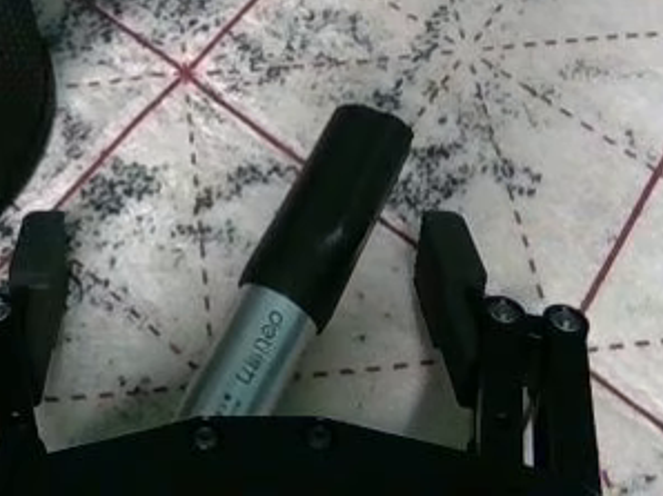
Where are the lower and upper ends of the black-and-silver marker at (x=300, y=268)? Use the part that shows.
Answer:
(x=209, y=438) and (x=384, y=112)
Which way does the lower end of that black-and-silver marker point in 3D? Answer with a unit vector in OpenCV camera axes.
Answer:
(-0.46, 0.82, -0.34)
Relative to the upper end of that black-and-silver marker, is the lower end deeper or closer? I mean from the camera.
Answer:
Closer.
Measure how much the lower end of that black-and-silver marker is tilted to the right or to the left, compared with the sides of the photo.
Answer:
28° to the left.
